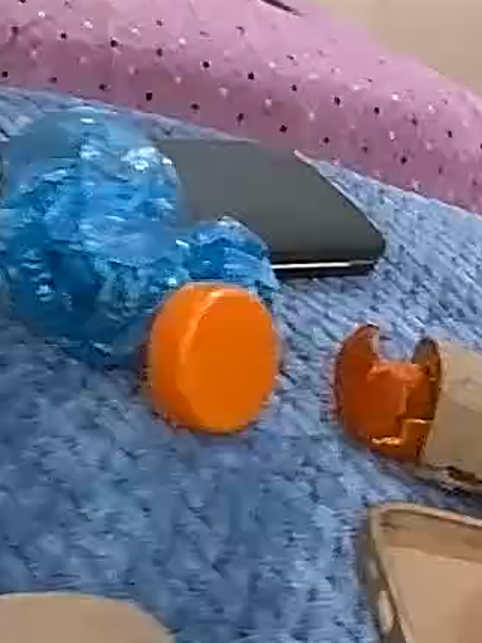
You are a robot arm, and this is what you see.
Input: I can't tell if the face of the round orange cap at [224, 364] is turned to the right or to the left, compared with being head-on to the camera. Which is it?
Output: Right
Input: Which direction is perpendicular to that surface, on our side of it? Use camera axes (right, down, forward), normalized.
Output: x=0.72, y=0.06, z=-0.69
